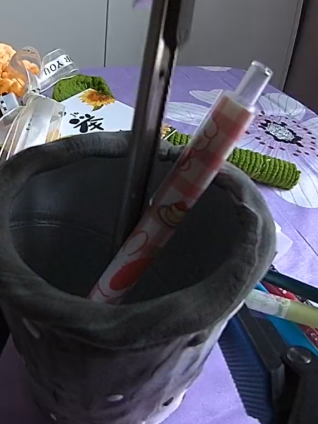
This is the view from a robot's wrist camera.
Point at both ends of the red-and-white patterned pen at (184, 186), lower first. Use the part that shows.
(99, 305) and (263, 64)
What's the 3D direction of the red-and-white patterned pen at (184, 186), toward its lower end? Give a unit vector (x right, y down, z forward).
(-0.53, 0.78, 0.33)
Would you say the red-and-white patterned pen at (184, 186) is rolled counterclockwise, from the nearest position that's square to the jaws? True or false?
false
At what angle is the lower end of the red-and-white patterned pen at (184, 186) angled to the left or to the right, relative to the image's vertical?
left by 34 deg
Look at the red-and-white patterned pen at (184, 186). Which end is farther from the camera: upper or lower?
lower
